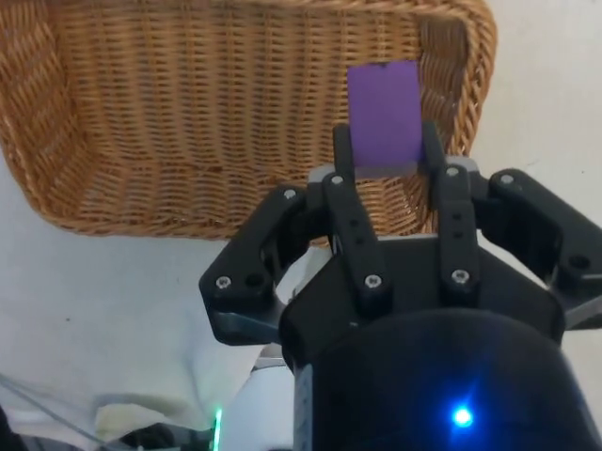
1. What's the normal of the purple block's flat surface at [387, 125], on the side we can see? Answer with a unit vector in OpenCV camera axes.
[-0.13, -0.08, -0.99]
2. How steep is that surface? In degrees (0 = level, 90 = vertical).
48°
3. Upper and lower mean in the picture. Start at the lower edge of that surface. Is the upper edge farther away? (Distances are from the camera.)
yes
